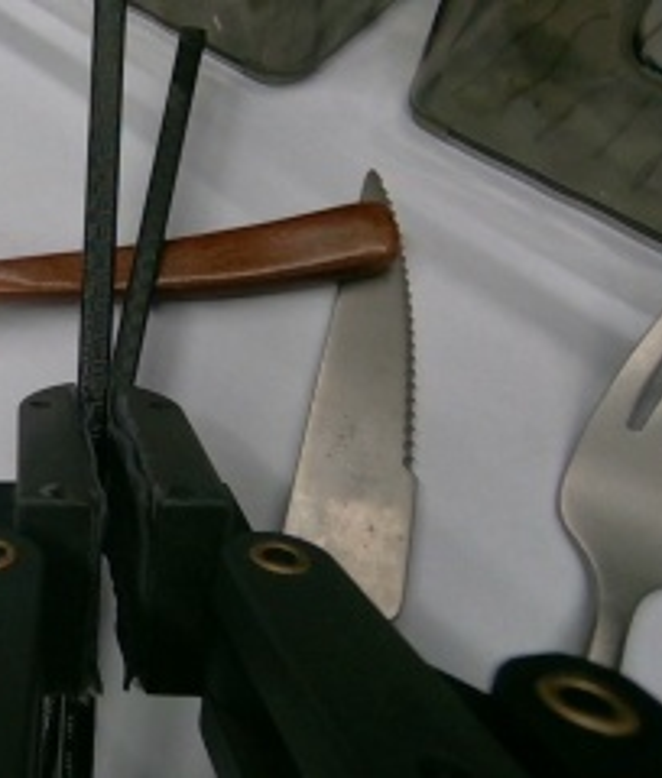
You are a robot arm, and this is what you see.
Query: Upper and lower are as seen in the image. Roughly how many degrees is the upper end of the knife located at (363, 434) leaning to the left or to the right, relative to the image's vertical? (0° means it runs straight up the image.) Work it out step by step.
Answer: Ends: upper (374, 258); lower (351, 611)
Result: 4° right
